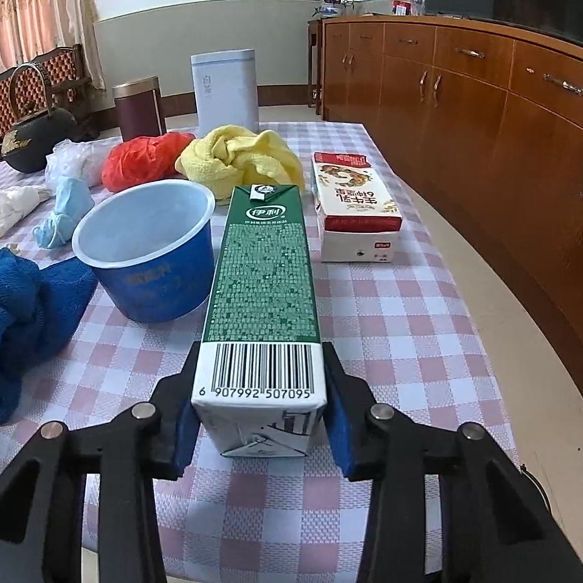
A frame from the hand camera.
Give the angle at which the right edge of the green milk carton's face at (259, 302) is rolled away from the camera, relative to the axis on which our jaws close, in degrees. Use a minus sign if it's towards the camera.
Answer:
-2
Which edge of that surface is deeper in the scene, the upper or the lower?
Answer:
Upper.
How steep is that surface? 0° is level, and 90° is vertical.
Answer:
1 deg.
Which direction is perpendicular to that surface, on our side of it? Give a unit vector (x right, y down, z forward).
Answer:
x=0.03, y=-0.71, z=-0.70
